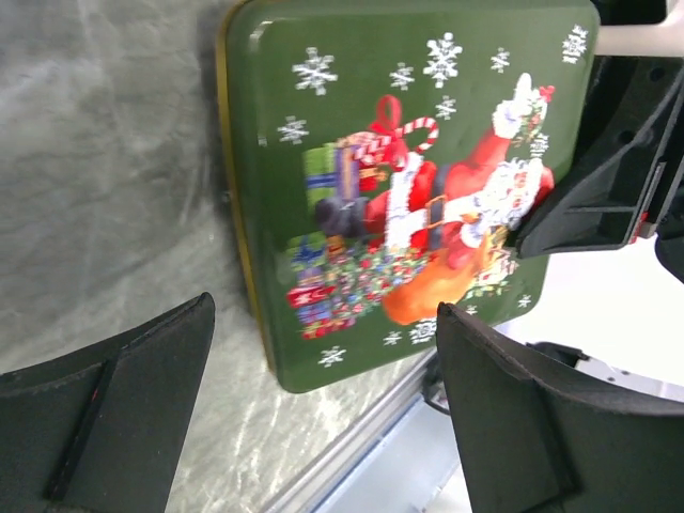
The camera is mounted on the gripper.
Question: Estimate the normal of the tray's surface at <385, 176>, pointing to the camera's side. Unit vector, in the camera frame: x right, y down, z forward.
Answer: (0.43, 0.44, -0.79)

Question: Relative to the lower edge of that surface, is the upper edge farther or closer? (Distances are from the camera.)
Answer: closer

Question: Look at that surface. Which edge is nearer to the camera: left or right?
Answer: left

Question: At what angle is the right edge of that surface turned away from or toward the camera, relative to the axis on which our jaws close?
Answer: 26° away

